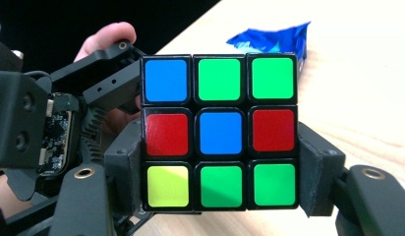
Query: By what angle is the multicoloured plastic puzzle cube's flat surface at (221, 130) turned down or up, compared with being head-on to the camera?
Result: down by 7°
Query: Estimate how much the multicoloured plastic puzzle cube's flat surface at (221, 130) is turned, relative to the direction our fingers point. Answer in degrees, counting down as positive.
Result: -15
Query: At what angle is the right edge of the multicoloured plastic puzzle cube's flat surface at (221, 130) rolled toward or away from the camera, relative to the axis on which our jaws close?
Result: away by 1°
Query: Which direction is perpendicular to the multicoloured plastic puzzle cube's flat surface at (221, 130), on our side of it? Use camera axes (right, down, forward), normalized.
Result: x=0.05, y=0.06, z=-1.00
